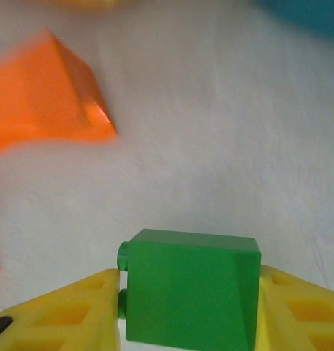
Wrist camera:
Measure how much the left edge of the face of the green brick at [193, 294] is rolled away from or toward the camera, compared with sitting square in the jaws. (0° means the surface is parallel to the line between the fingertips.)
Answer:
Away by 7°
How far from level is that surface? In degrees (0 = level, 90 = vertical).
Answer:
3°
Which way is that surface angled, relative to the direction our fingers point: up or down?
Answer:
Up
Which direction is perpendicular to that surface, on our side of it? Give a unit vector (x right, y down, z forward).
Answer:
[-0.18, -0.07, -0.98]
